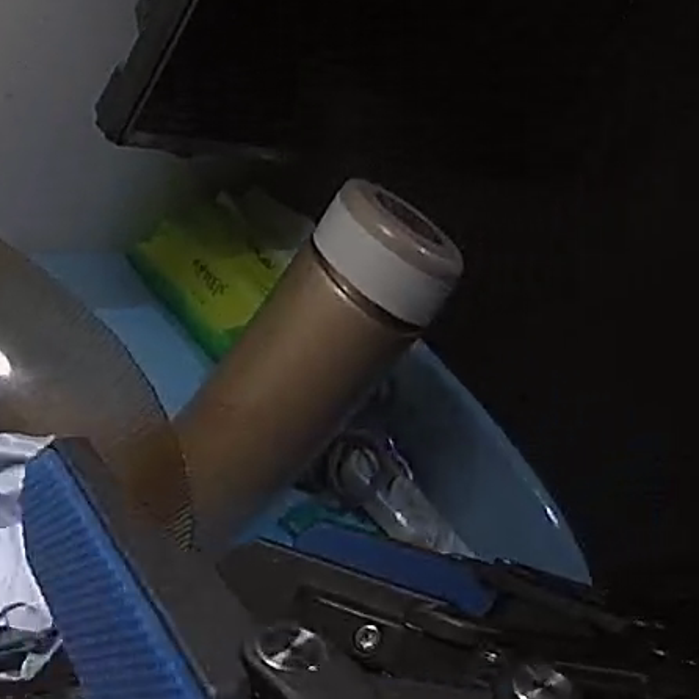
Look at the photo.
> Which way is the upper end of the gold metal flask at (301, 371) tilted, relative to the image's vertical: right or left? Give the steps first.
Ends: upper (415, 208); lower (175, 524)
Result: right
